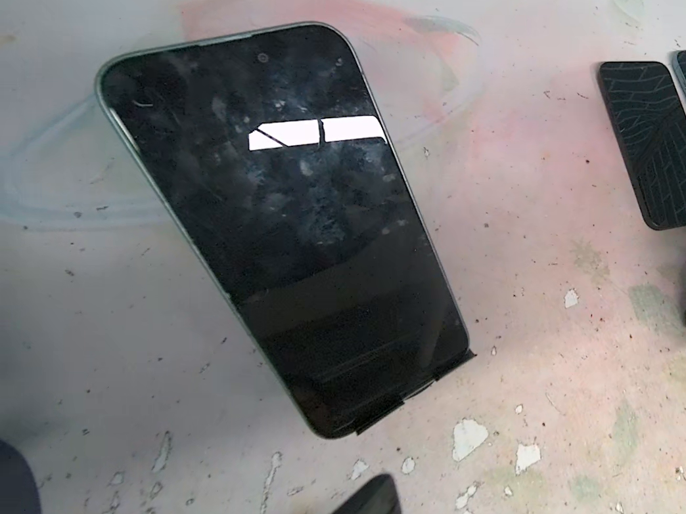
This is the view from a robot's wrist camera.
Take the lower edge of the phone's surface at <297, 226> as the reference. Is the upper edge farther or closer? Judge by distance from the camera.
Closer
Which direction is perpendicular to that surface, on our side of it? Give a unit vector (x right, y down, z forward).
(0.15, 0.24, -0.96)
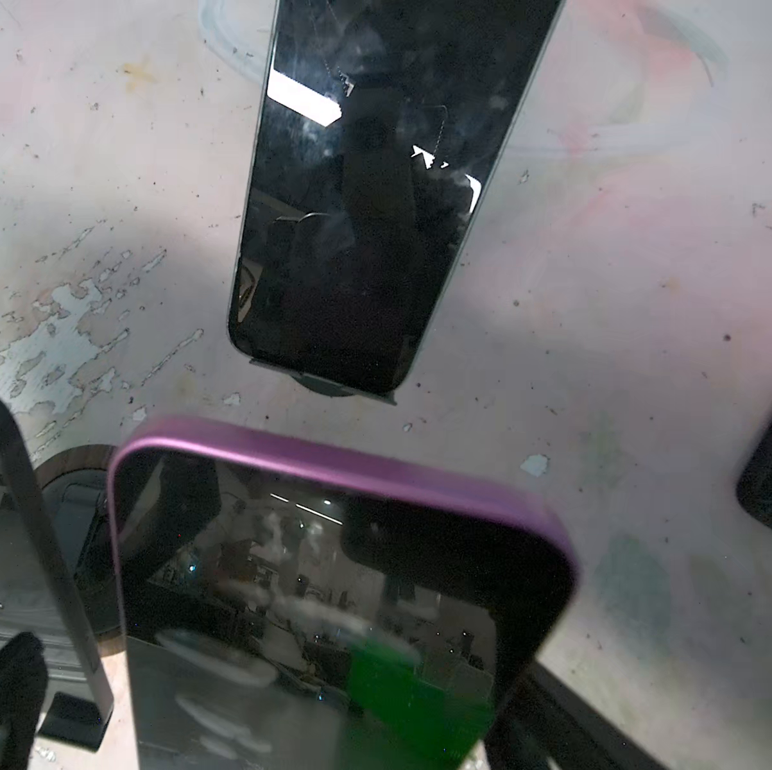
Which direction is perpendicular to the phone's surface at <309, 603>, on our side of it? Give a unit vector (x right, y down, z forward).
(0.03, 0.41, -0.91)
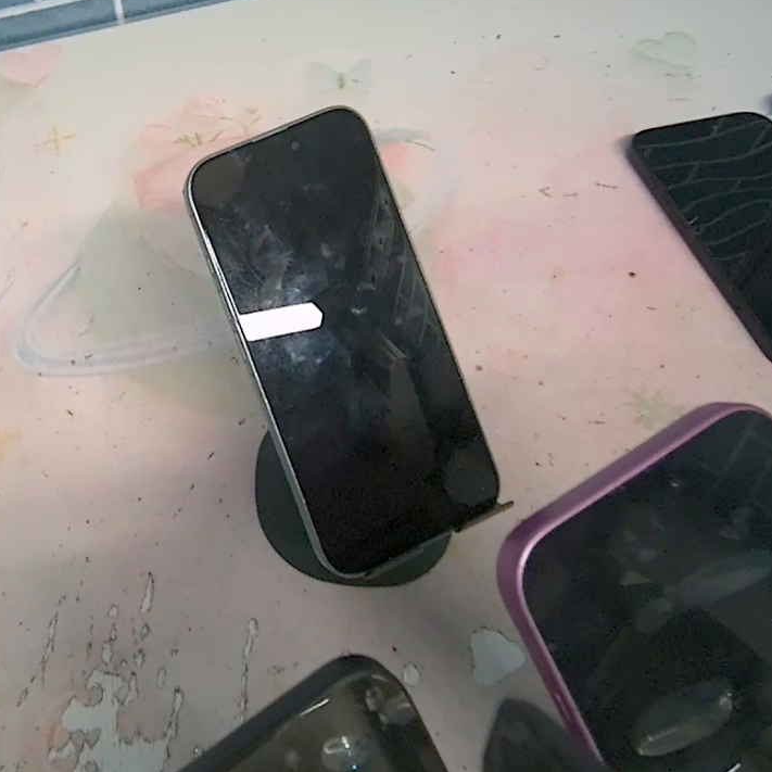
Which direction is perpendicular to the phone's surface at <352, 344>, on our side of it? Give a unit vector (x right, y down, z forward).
(0.43, 0.03, -0.90)
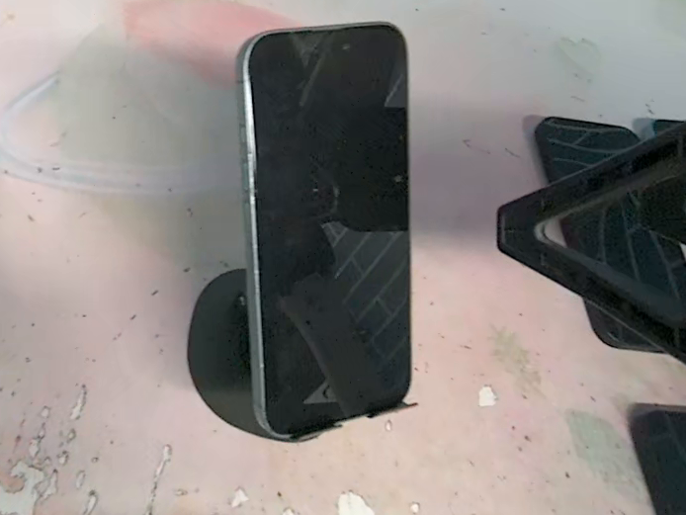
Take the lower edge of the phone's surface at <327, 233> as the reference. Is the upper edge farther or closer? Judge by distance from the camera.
Closer
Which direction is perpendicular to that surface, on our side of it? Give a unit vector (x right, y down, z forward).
(0.57, 0.18, -0.80)
